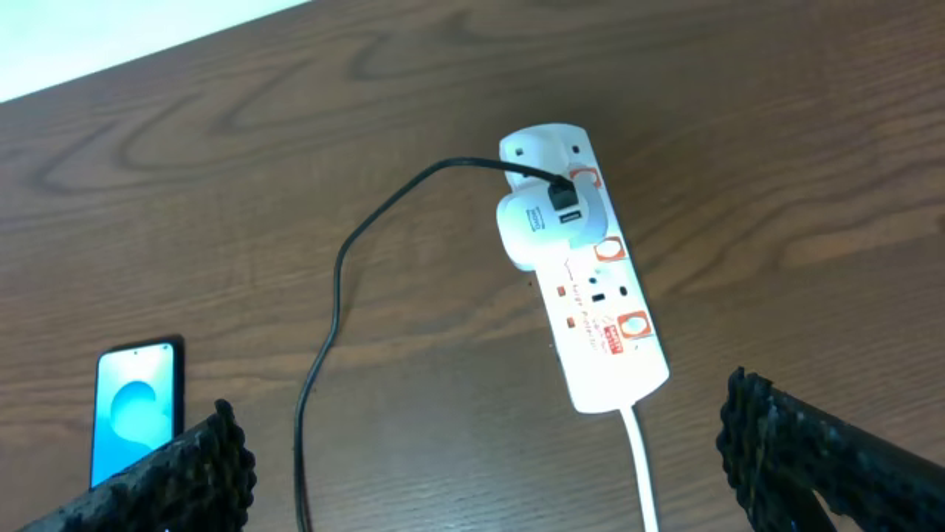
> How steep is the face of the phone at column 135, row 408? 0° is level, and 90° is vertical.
1 degree
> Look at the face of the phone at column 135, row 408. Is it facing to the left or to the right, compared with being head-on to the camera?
left
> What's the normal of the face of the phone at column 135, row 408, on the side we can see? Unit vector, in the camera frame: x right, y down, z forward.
(-0.16, -0.21, -0.96)
